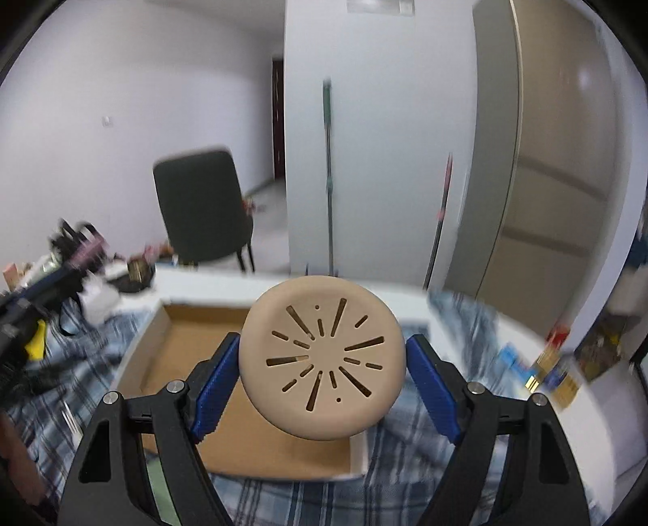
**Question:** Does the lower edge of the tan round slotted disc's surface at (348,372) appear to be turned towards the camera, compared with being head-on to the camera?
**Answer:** yes

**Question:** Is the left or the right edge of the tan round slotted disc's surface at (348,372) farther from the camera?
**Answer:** right

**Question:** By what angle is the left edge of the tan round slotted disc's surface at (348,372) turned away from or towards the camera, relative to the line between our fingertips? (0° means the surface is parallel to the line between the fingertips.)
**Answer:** towards by 6 degrees

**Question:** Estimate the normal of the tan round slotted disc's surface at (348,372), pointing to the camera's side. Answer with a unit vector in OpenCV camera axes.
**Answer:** [0.11, -0.64, -0.76]

